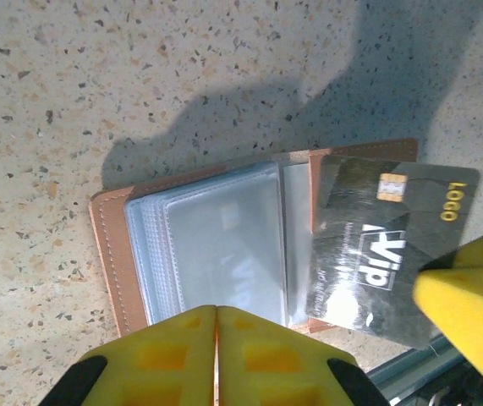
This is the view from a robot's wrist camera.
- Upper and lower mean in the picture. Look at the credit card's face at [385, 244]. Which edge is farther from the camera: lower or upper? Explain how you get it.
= Normal (right, down, forward): (-0.19, 0.28, -0.94)
Result: lower
